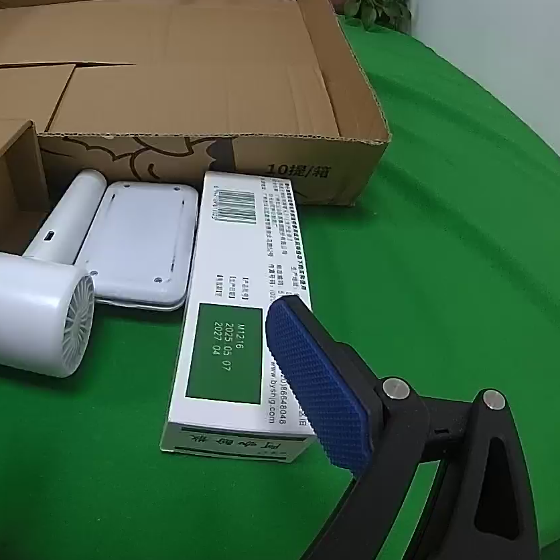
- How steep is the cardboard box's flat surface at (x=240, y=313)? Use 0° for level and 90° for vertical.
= 2°
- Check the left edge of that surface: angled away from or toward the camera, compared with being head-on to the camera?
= toward
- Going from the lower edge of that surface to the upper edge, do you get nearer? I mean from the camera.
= no
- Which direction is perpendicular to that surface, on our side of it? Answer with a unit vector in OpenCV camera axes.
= [0.21, -0.67, -0.71]
